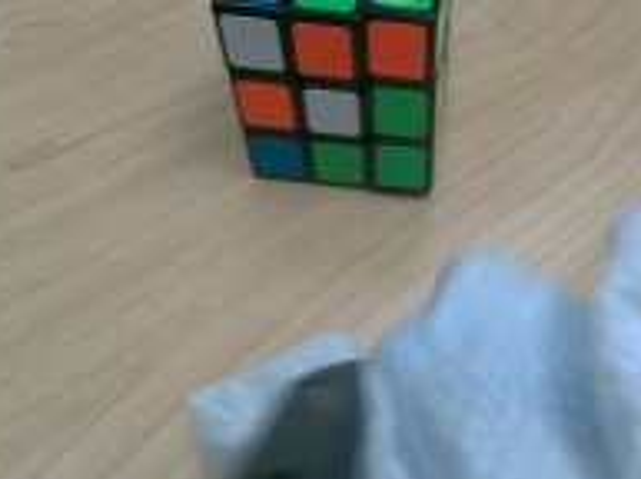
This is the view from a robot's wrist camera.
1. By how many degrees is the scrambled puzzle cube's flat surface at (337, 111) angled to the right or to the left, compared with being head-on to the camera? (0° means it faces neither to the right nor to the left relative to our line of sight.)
15 degrees to the left.
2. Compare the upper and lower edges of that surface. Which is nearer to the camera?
The upper edge.
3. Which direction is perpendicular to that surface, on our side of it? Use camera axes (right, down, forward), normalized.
(-0.21, 0.73, -0.66)
